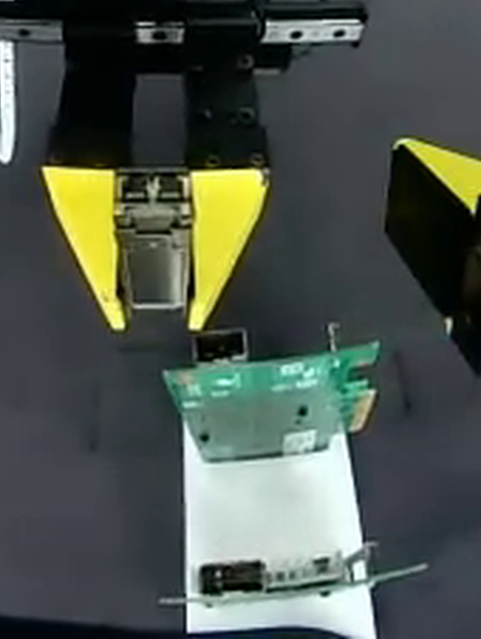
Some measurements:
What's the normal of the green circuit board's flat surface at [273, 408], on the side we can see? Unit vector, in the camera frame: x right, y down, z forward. (0.09, 0.87, -0.48)
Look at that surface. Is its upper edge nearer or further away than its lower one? nearer
